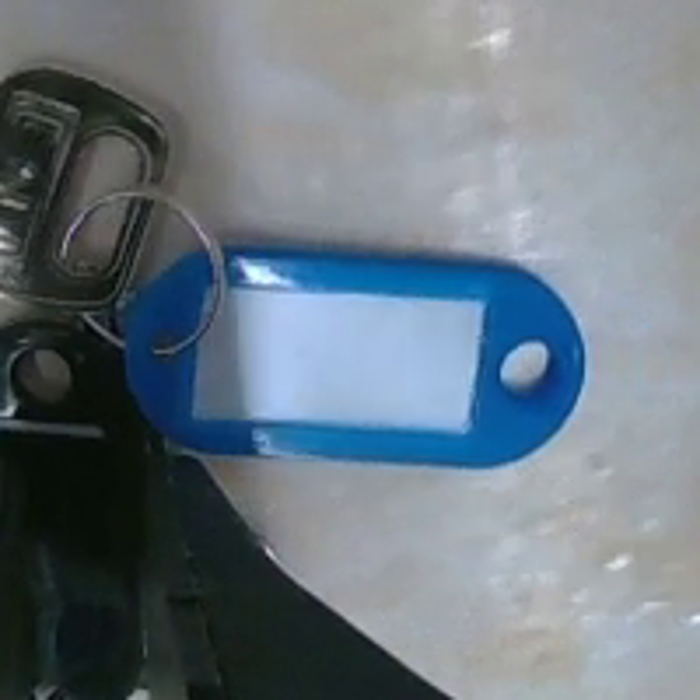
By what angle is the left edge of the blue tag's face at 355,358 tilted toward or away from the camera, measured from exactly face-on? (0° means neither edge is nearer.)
toward the camera by 7°
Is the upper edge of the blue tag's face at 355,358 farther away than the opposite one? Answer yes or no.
no
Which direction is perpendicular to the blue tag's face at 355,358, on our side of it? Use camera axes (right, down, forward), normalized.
(0.11, 0.27, -0.96)
